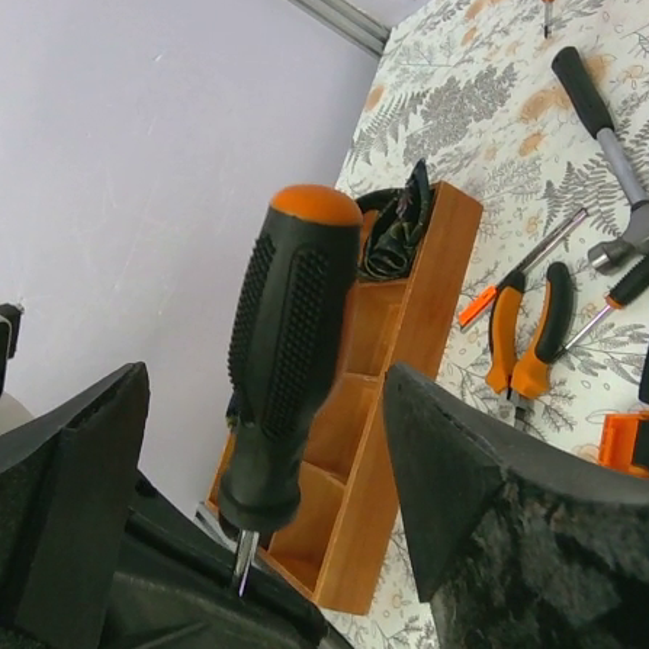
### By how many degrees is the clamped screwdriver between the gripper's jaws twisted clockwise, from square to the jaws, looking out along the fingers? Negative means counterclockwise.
11

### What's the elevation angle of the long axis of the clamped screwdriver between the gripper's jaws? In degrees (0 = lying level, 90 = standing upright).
19°.

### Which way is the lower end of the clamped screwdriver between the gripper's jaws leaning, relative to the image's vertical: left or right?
Left.

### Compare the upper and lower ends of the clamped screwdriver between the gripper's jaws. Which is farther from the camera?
The lower end.

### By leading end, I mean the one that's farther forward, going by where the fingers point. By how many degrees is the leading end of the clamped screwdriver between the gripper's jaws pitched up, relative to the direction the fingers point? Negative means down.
62

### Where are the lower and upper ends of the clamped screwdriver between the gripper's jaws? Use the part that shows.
(238,594) and (321,186)

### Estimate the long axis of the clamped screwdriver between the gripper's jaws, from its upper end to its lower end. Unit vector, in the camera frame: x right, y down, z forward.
[-0.20, 0.90, 0.38]

